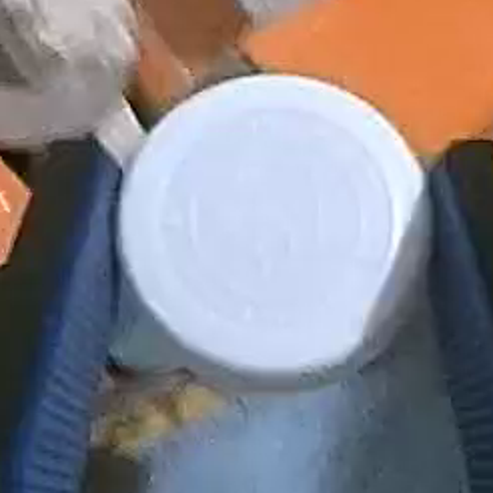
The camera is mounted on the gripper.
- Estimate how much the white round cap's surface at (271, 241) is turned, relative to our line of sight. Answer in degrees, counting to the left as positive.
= -7
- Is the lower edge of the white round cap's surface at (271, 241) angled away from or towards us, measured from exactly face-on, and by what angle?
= 5° towards us.
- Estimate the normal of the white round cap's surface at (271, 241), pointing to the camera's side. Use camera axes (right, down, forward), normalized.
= (0.10, -0.08, -0.99)
